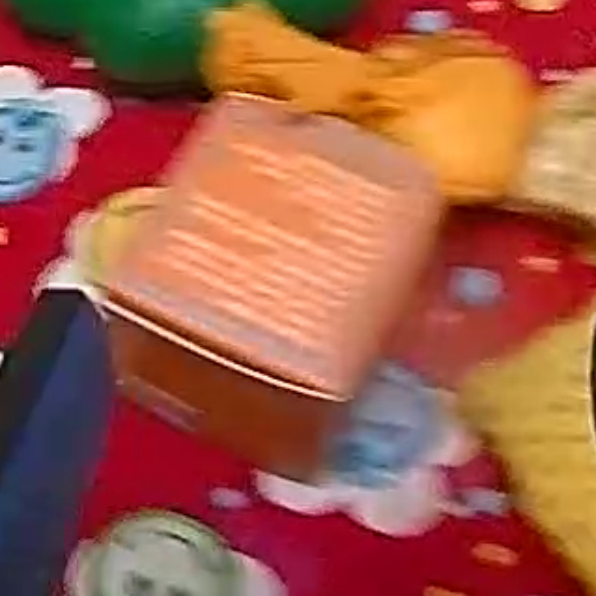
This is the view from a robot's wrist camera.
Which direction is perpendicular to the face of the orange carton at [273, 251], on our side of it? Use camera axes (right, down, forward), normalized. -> (0.08, -0.46, -0.88)
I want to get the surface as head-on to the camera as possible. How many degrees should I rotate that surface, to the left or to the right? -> turn it 4° left
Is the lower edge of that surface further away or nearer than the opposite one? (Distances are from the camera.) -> nearer
